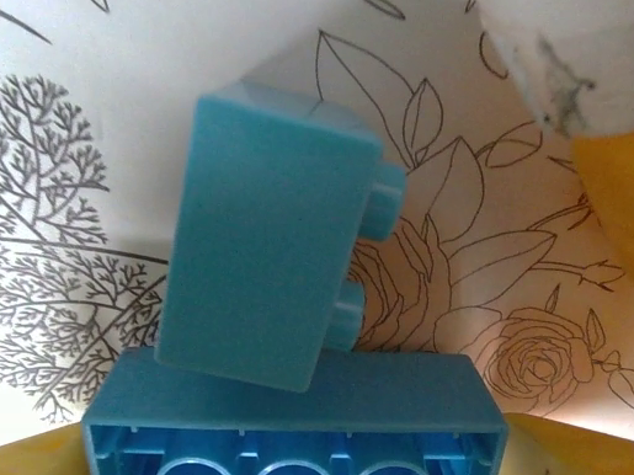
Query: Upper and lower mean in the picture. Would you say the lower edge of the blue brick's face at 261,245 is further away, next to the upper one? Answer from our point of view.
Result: Yes.
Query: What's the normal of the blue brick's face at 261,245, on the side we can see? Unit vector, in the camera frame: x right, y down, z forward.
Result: x=0.02, y=0.34, z=-0.94
